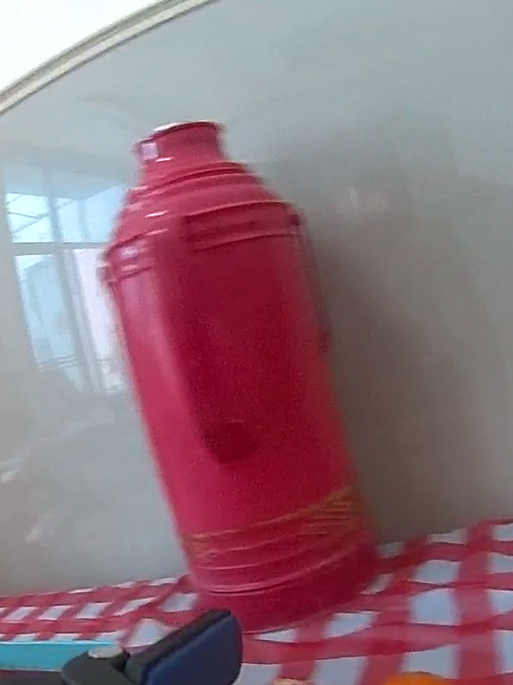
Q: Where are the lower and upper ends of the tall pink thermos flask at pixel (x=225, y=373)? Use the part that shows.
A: (x=295, y=619) and (x=177, y=124)
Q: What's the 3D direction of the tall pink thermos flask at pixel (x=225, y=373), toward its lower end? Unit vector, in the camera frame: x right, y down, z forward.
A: (0.23, 0.97, 0.03)
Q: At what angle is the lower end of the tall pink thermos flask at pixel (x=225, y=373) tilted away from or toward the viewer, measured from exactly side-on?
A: Away from the viewer by 5 degrees
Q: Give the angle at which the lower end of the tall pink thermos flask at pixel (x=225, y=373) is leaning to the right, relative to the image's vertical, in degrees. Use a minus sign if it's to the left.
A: 13
